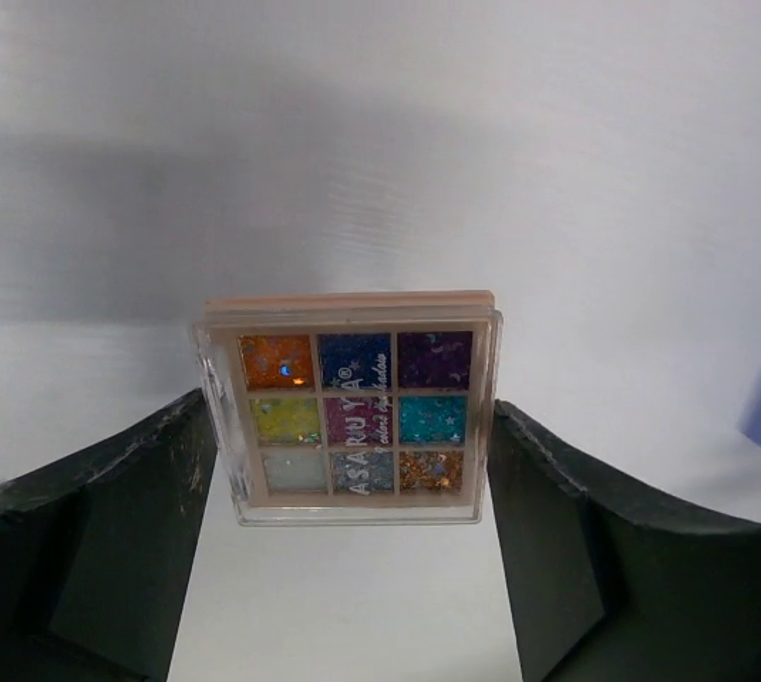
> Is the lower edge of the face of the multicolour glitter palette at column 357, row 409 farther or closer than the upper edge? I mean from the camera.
Farther
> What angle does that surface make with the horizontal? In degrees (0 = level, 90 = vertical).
24 degrees
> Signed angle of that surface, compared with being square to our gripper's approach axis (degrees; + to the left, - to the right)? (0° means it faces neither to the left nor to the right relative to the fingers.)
-2
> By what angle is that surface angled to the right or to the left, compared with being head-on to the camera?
0 degrees
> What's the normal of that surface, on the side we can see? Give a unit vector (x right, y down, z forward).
(0.03, 0.54, -0.84)
